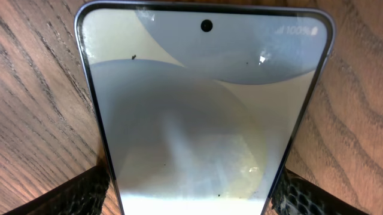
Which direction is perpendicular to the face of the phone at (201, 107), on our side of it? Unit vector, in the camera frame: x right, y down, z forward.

[0.01, 0.50, -0.86]

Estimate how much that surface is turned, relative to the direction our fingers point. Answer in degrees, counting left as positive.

-1

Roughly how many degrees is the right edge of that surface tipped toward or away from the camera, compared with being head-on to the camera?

away by 3 degrees

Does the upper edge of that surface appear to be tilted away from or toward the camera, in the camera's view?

toward

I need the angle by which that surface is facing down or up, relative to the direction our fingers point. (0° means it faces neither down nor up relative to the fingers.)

down by 4 degrees

